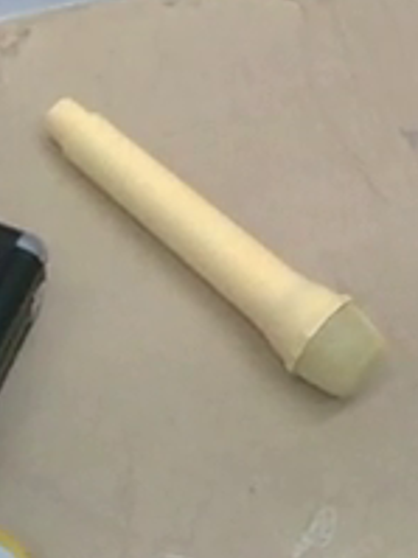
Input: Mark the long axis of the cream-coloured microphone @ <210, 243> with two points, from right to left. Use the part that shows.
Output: <366, 378> and <52, 106>
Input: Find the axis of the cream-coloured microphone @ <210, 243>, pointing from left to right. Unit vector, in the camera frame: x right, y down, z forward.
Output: [0.70, 0.62, -0.36]
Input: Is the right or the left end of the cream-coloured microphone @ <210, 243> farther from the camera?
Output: The left end.
